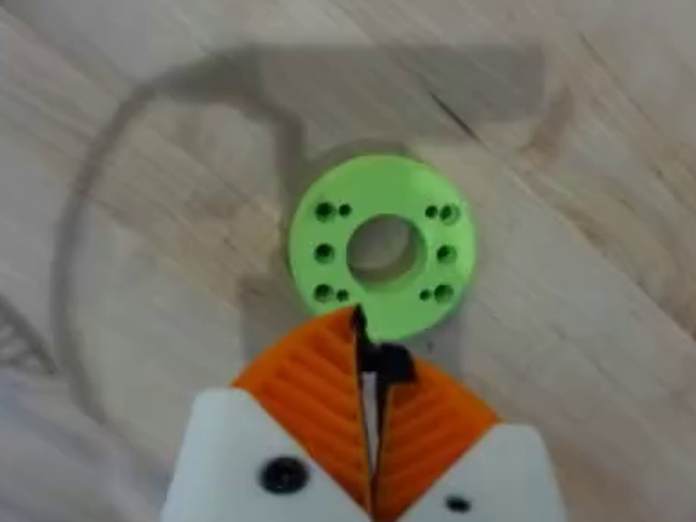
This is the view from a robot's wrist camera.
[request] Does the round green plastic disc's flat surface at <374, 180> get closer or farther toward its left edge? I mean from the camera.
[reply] closer
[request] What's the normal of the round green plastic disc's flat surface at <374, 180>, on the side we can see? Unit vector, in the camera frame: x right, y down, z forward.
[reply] x=0.12, y=0.23, z=-0.97
